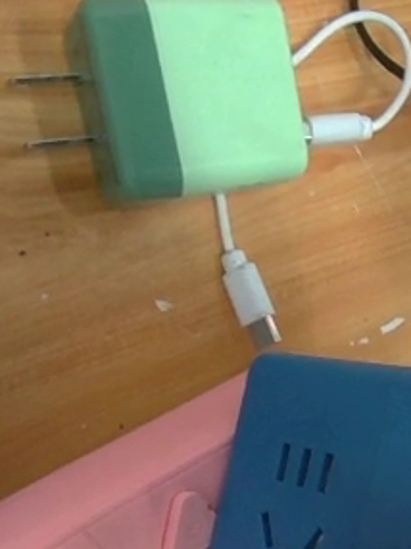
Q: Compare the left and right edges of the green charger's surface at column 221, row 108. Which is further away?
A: right
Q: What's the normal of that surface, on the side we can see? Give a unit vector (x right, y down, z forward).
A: [0.36, -0.04, -0.93]
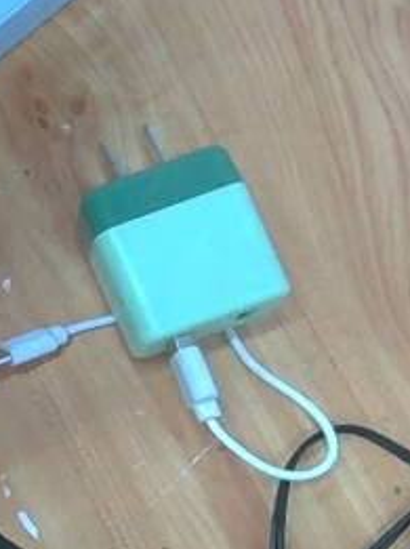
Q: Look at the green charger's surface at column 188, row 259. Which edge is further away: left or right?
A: right
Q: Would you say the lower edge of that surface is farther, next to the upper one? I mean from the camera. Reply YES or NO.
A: NO
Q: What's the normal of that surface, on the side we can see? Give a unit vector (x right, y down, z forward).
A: [0.20, -0.23, -0.95]
